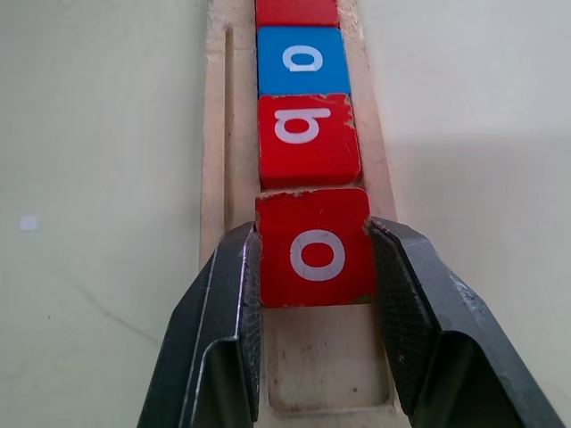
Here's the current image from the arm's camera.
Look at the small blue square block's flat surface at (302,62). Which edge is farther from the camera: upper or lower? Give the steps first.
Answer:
Normal (right, down, forward): x=0.05, y=-0.37, z=-0.93
Result: Upper.
